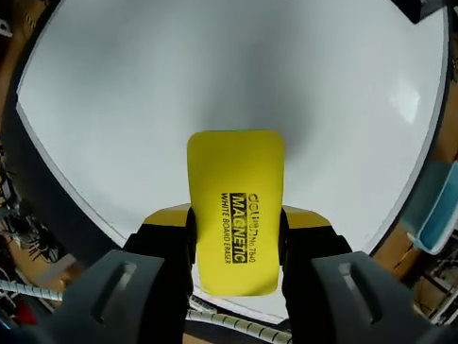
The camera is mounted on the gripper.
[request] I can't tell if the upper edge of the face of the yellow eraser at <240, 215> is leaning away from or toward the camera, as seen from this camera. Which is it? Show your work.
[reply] Normal (right, down, forward): x=-0.05, y=0.16, z=-0.99
Result: Toward
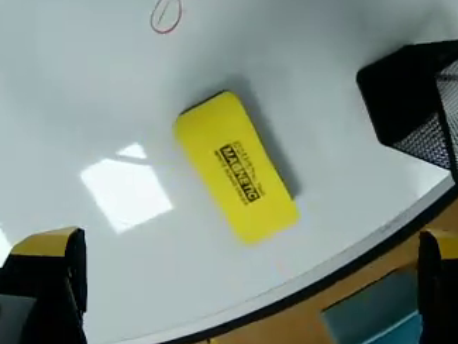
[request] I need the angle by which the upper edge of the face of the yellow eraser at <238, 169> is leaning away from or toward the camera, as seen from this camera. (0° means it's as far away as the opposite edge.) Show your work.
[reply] Normal (right, down, forward): x=0.03, y=0.31, z=-0.95
Result: 18 deg toward
